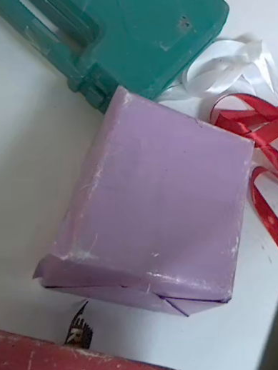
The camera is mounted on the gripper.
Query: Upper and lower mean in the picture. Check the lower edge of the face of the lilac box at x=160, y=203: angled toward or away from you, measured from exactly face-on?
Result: toward
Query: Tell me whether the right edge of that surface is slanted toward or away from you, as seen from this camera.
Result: away
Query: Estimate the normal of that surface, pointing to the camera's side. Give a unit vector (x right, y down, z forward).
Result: (0.30, -0.31, -0.90)
